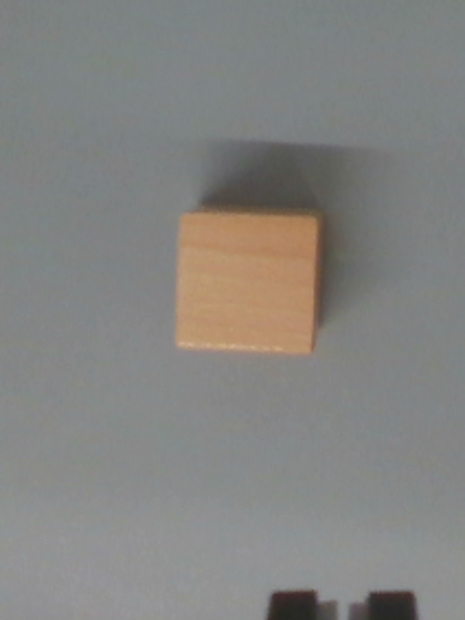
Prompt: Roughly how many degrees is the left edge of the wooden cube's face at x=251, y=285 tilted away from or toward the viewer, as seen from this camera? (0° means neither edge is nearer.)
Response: 7° away

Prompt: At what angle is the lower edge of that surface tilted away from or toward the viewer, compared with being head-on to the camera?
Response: 7° away

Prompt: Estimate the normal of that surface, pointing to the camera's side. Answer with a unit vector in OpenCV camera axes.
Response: [-0.14, 0.14, -0.98]

